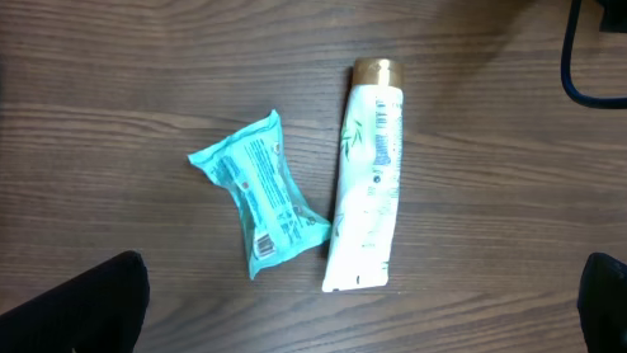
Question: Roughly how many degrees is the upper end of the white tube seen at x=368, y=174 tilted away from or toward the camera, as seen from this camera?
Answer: 4 deg toward.

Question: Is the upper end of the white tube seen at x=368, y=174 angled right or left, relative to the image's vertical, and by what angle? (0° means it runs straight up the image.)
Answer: 6 deg right.

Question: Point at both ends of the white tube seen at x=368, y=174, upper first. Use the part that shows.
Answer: x=380, y=59 and x=354, y=295

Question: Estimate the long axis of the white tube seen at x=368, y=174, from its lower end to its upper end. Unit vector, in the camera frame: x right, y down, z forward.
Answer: (0.11, -0.99, -0.08)

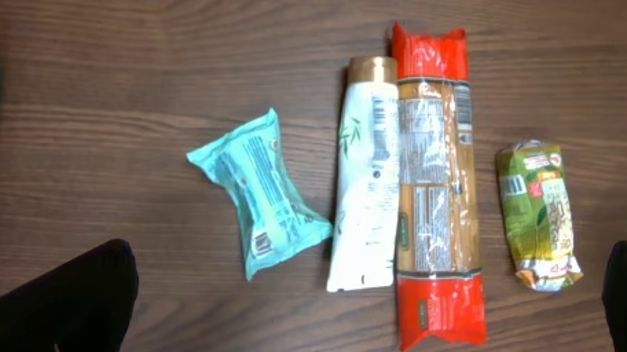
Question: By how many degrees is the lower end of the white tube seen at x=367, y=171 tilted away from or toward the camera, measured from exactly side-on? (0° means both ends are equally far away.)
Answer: 1 deg toward.

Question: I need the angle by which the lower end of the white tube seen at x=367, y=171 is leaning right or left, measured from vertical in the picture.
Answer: 3 deg left.

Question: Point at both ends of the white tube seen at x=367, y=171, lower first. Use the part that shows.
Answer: x=359, y=292 and x=374, y=57

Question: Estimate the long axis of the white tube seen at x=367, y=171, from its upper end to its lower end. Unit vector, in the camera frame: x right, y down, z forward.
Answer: (-0.07, 1.00, 0.00)

